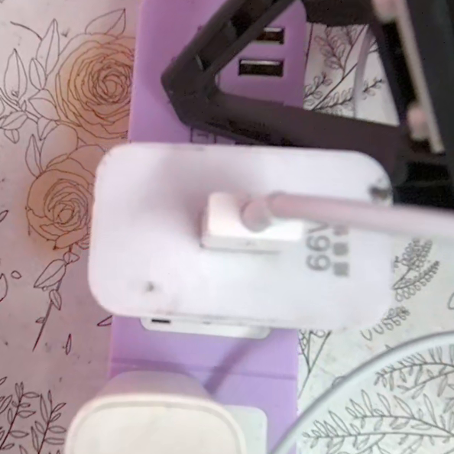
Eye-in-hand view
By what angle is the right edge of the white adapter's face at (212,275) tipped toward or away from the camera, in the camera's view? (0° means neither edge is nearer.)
1 degree away.
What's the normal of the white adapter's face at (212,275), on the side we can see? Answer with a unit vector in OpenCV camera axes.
[0.05, -0.07, -1.00]
